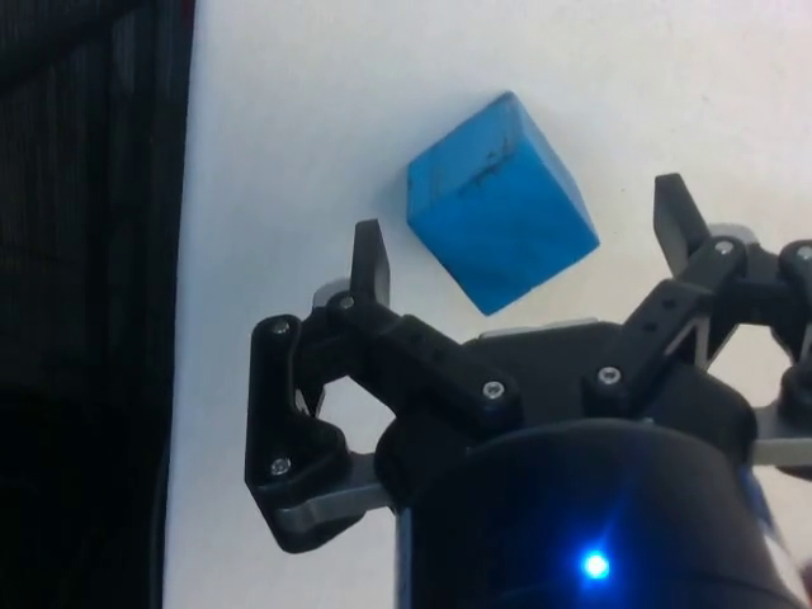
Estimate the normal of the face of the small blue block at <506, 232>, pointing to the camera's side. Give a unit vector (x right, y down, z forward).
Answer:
(-0.07, 0.52, -0.85)
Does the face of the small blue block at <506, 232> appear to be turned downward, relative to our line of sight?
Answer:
Yes
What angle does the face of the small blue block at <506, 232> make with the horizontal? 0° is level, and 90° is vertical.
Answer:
2°
